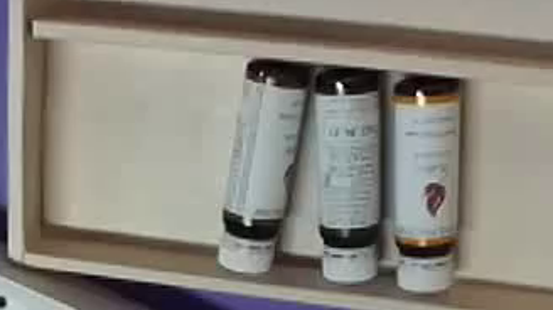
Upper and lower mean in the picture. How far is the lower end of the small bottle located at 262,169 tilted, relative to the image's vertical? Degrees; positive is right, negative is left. -10
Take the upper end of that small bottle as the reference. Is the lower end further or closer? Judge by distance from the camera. Further
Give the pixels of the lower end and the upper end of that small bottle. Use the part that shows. 244,272 and 281,61
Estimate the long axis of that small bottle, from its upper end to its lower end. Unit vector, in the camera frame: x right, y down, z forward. (-0.17, 0.96, 0.22)
